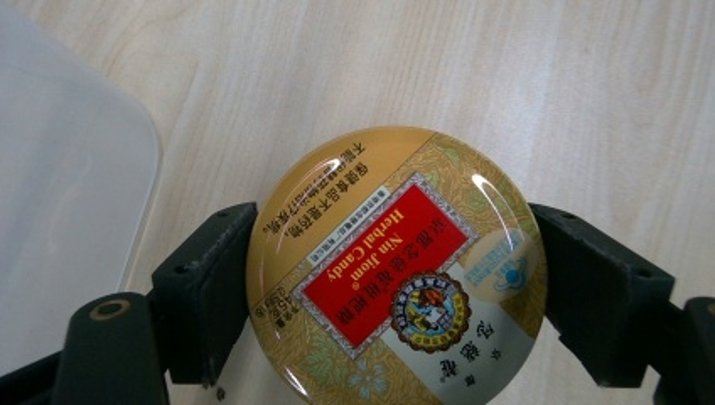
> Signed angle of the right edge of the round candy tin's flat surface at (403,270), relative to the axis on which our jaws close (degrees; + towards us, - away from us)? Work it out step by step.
Normal (right, down, forward): x=-0.02, y=-0.10, z=-0.99
Line between the fingertips: x=1.00, y=0.00, z=0.00
Result: 1
